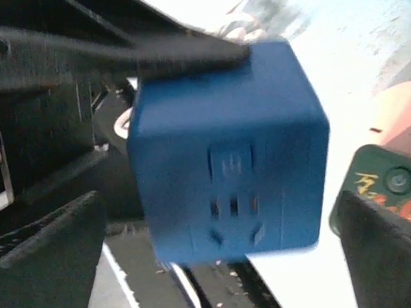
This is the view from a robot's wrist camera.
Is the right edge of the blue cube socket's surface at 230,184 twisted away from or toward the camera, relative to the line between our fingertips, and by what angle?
4° away from the camera

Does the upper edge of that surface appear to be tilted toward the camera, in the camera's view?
yes

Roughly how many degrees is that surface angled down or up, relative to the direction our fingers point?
18° up

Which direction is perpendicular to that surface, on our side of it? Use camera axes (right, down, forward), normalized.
x=0.04, y=0.55, z=-0.84

